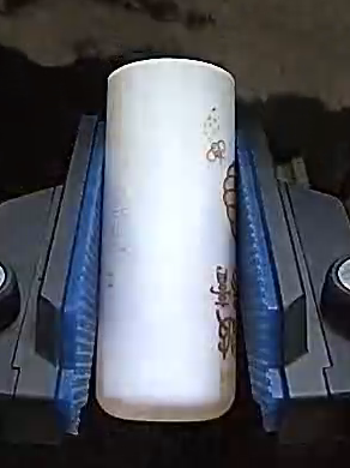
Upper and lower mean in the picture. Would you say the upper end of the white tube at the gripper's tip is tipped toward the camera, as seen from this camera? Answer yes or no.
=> No
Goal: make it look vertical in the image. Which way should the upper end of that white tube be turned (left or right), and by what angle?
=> Turn it 1° left
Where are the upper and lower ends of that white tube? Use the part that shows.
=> [169, 59] and [162, 421]
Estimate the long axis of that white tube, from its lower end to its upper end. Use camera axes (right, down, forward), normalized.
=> x=0.01, y=-0.98, z=0.20
